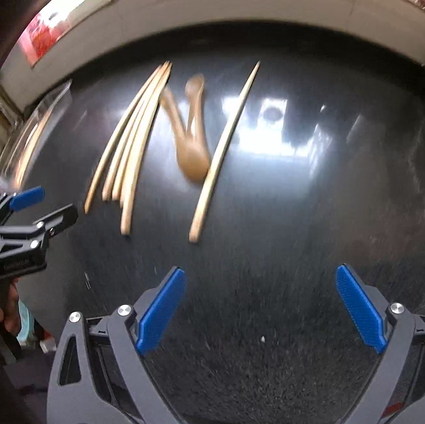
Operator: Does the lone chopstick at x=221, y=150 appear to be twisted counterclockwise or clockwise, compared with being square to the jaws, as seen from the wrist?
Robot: CW
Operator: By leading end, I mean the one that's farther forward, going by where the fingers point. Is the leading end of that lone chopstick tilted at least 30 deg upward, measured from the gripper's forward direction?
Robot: yes
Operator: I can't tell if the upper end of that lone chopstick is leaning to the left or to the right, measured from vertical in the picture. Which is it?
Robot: right
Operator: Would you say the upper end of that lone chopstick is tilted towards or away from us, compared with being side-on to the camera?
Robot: away
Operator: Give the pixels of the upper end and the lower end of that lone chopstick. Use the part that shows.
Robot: x=259, y=61 and x=192, y=243
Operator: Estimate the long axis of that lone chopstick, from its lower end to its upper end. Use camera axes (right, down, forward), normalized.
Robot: [0.26, -0.91, 0.32]
